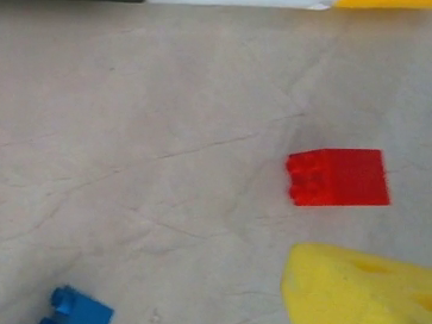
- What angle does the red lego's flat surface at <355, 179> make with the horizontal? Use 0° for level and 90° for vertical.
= 5°.
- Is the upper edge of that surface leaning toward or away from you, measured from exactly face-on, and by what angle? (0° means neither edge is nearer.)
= Away from me by 1°.
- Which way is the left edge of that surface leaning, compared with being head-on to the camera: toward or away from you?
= Toward me.
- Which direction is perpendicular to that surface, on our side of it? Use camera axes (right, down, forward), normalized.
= [0.47, -0.03, -0.88]
